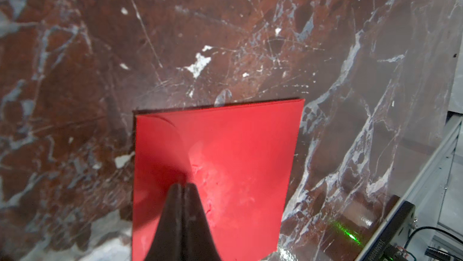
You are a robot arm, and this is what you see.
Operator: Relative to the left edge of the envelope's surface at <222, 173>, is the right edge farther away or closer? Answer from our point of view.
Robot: Farther away
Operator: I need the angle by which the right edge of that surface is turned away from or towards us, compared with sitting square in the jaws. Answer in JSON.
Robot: {"direction": "away", "degrees": 27}
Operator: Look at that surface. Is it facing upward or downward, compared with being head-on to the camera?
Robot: Down
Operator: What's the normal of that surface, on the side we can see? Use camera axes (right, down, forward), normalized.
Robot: x=0.63, y=0.37, z=-0.68
